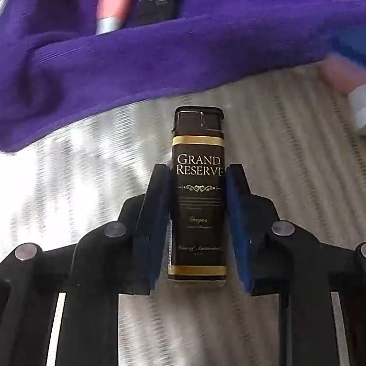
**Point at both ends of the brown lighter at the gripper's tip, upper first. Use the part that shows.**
<198, 106> and <199, 281>

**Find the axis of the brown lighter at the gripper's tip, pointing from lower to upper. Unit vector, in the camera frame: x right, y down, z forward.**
[0.01, -0.98, 0.21]

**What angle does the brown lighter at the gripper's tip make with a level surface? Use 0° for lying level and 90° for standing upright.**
3 deg

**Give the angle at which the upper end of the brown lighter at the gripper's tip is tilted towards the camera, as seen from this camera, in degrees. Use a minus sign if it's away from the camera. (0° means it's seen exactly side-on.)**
-11

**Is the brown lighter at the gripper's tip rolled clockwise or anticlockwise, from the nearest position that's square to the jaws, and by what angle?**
0 deg

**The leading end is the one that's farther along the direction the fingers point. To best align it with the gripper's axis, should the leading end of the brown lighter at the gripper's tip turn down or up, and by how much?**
turn it 46 deg down

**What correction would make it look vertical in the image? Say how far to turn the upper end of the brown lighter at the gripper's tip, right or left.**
0 deg

